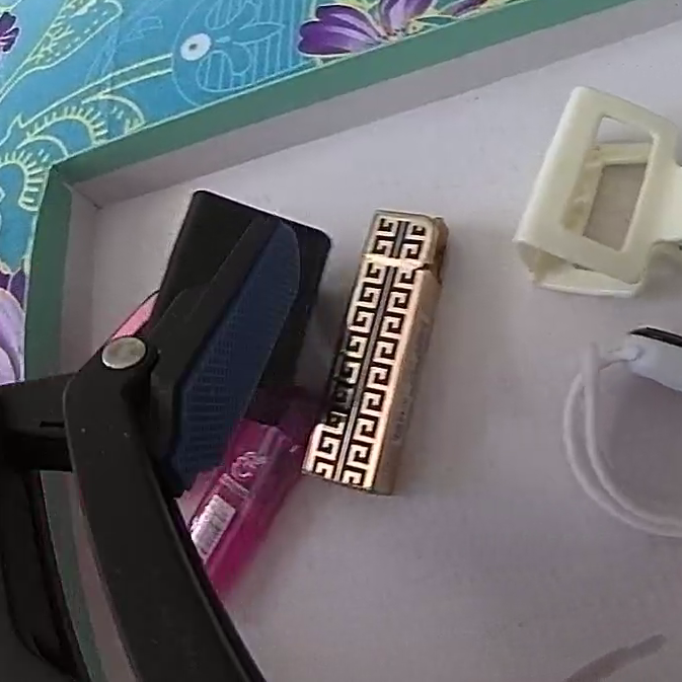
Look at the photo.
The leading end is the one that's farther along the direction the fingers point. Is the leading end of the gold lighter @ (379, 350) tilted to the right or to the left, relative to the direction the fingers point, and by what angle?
Right by 9 degrees
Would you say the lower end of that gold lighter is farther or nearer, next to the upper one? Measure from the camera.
Nearer
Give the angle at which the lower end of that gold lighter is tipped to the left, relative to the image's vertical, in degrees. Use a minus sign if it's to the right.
12
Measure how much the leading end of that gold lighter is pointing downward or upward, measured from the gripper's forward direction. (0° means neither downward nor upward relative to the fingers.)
Up by 36 degrees
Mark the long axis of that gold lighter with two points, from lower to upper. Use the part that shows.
(351, 489) and (410, 209)
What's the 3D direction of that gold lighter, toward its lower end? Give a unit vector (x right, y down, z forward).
(-0.24, 0.95, -0.18)
